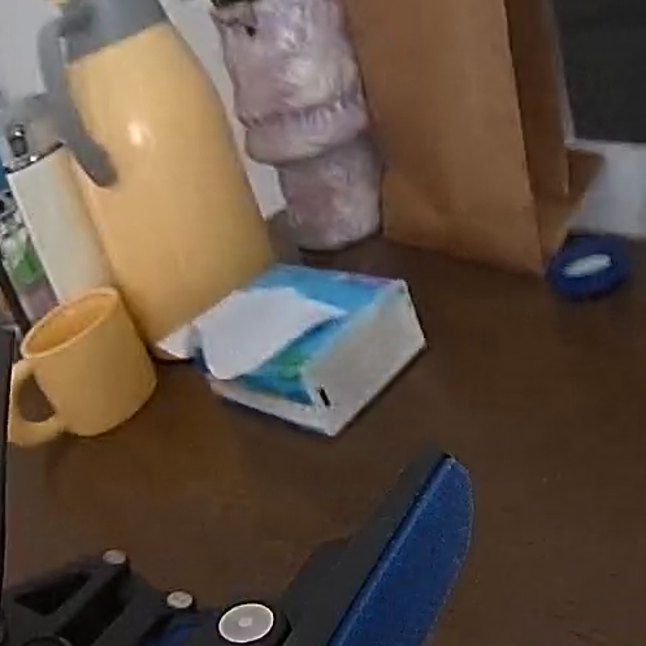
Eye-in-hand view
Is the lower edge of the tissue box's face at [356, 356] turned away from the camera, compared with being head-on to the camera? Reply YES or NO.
YES
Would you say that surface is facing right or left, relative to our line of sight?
Right
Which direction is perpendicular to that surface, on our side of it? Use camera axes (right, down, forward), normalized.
x=0.64, y=0.13, z=-0.76
